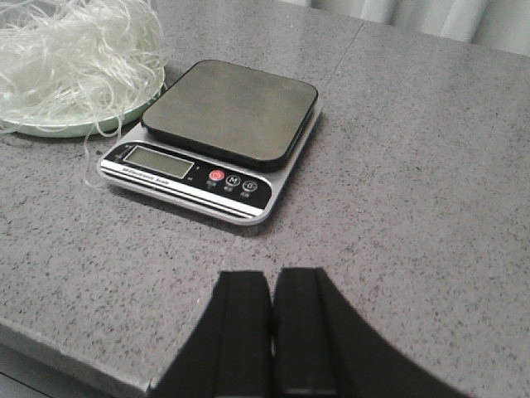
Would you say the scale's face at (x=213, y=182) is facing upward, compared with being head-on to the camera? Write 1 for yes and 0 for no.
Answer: 1
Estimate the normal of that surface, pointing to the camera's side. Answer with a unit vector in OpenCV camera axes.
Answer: [0.06, -0.62, -0.78]
